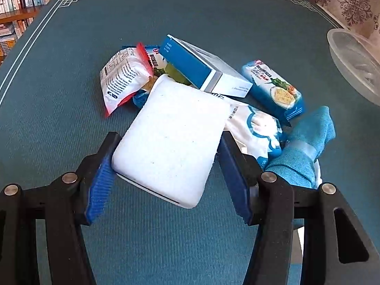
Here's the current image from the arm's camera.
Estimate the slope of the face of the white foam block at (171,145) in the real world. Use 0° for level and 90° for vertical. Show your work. Normal (right, down, forward): x=0.15, y=-0.34, z=-0.93
Up: x=0.11, y=-0.49, z=-0.86
Result: 10 degrees
